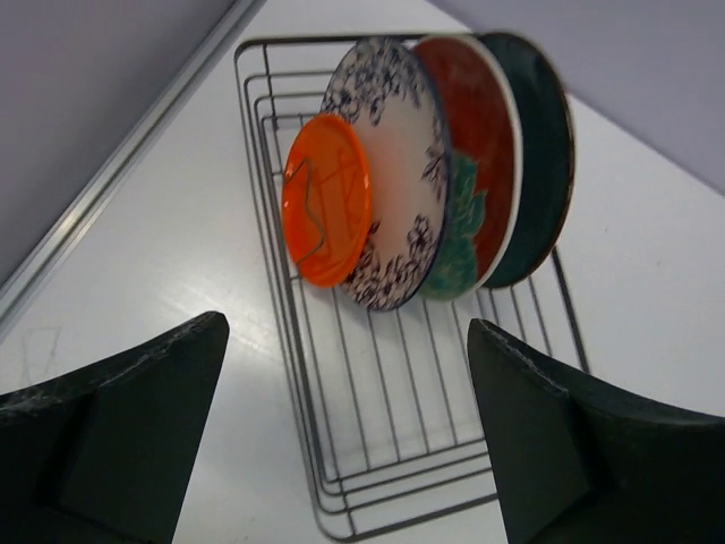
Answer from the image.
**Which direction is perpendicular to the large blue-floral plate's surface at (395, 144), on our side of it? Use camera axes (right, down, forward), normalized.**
[-0.87, 0.17, -0.46]

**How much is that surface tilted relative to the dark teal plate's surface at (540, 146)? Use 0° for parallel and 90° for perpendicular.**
4°.

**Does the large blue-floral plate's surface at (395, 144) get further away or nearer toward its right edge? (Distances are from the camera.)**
Nearer.

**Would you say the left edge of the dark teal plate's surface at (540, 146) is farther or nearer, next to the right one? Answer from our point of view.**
Farther.

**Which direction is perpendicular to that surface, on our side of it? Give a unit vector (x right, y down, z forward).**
[-0.87, 0.10, -0.49]

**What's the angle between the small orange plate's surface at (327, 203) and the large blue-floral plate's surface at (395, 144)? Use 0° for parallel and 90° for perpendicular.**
10°.

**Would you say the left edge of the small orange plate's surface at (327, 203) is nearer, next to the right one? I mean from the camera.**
No.

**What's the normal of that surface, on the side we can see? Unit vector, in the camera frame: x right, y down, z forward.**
[-0.81, 0.06, -0.59]

